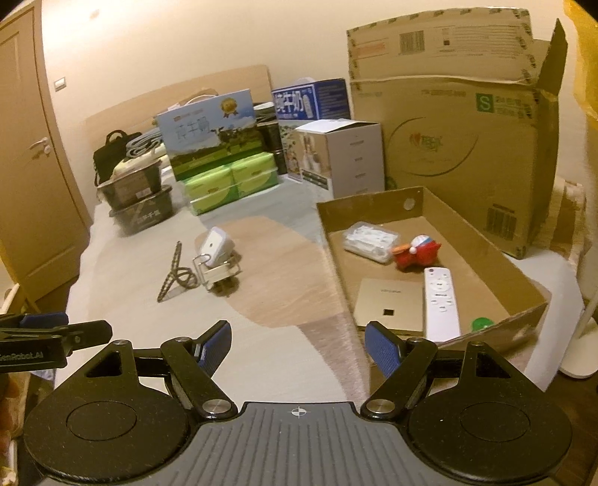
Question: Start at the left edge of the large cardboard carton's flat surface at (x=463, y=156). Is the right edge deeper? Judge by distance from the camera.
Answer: No.

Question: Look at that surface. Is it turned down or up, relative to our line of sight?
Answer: Down.

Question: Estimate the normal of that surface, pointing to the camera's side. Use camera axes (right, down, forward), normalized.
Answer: (-0.84, 0.40, -0.38)

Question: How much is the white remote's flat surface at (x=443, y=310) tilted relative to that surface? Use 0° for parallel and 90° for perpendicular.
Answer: 89°.

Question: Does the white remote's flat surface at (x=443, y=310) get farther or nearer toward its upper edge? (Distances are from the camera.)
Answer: Farther.

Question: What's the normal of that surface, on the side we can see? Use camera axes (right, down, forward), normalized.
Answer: (-0.19, -0.87, -0.46)

